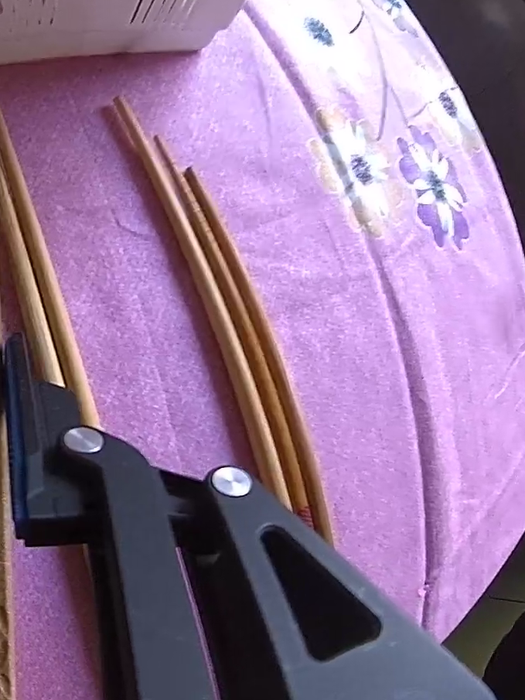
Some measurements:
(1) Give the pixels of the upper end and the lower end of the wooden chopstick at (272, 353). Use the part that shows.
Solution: (188, 167) and (328, 546)
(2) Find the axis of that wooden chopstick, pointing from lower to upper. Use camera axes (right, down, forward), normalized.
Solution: [-0.39, -0.91, -0.14]
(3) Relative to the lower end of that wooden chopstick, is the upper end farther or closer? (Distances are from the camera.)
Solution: Closer
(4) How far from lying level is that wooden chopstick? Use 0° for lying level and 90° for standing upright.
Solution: 1°
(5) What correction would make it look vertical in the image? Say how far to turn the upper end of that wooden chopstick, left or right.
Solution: Turn it 20° right
